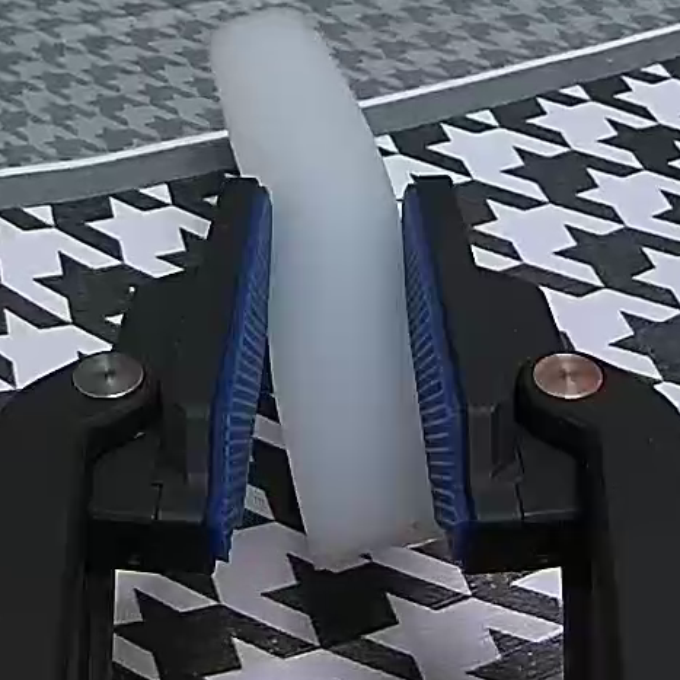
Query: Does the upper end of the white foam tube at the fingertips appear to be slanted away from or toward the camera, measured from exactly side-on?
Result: Away.
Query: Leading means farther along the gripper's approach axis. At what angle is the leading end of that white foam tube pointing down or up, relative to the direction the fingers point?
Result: Up by 27 degrees.
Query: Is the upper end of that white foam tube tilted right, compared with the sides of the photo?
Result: No.
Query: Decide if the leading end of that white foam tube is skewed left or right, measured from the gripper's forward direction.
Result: Left.
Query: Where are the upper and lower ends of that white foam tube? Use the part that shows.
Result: x=286, y=7 and x=382, y=556
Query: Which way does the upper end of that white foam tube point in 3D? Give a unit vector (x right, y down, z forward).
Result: [-0.15, -0.91, 0.40]
